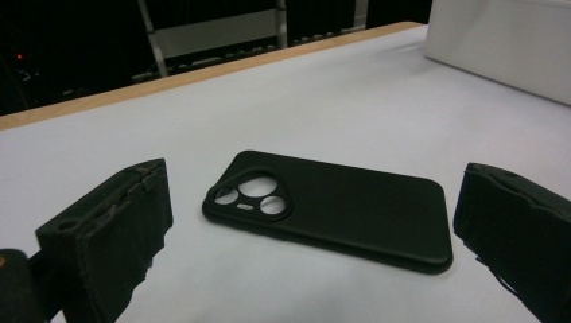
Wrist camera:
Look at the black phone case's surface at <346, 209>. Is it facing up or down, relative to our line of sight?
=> Up
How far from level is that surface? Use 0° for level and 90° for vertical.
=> 1°
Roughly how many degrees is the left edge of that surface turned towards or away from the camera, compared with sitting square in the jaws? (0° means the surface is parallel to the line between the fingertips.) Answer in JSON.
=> {"direction": "away", "degrees": 2}
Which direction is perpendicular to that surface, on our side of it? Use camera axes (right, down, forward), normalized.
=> [-0.04, -0.77, -0.64]
